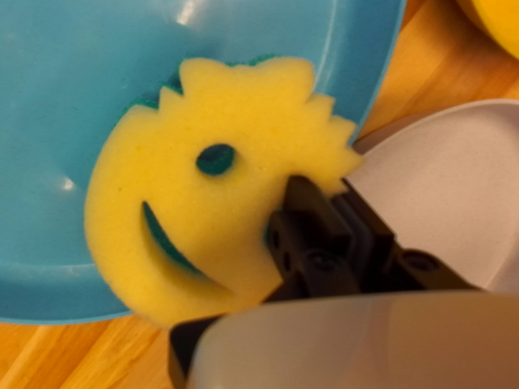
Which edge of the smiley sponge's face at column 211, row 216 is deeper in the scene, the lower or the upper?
the lower edge
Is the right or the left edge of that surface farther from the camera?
the right edge
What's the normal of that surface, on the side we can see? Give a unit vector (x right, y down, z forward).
[0.26, 0.34, -0.90]
